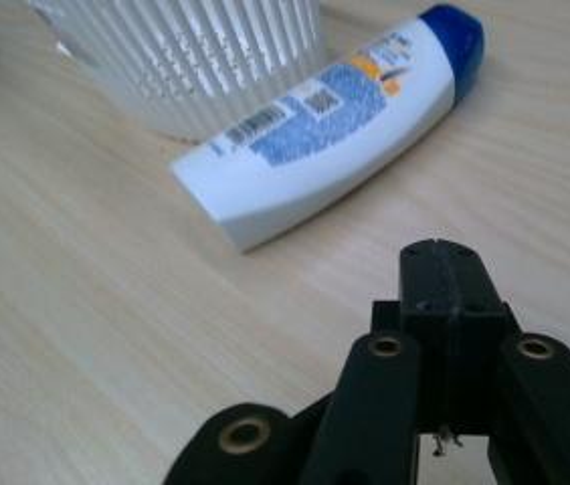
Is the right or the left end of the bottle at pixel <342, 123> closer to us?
Left.

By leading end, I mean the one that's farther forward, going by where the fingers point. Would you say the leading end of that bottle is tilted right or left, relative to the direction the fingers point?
Right.

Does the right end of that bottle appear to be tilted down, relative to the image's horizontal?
Nope.

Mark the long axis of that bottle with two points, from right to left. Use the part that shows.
<479, 24> and <212, 219>

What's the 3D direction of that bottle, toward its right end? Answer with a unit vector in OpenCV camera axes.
x=0.76, y=-0.63, z=0.14

